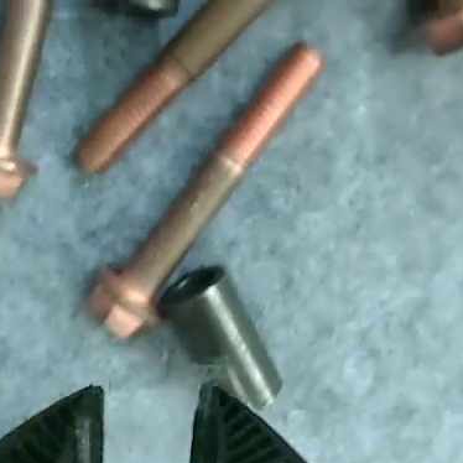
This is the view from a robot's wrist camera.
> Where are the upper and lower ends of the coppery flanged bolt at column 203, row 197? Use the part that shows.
column 315, row 50 and column 105, row 326
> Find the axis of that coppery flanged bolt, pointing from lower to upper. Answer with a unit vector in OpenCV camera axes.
[0.61, -0.79, 0.01]
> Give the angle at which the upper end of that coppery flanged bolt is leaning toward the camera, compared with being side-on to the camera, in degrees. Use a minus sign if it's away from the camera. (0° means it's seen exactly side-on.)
-2
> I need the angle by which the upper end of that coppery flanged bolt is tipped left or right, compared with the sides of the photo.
37° right
